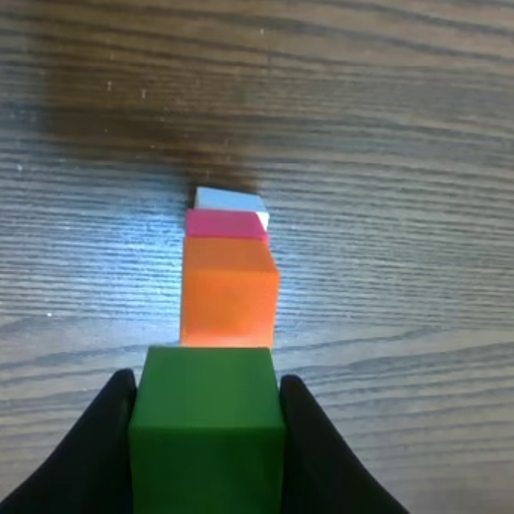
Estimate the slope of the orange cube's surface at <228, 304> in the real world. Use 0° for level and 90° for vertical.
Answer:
11 degrees
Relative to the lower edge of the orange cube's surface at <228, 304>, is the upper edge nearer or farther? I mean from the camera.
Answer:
nearer
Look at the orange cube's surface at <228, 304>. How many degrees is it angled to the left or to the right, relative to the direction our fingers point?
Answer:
3 degrees right
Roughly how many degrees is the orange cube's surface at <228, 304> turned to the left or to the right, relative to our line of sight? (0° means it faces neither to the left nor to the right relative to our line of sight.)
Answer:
5 degrees right
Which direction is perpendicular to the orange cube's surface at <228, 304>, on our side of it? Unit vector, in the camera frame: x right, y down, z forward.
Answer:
x=0.14, y=0.16, z=-0.98
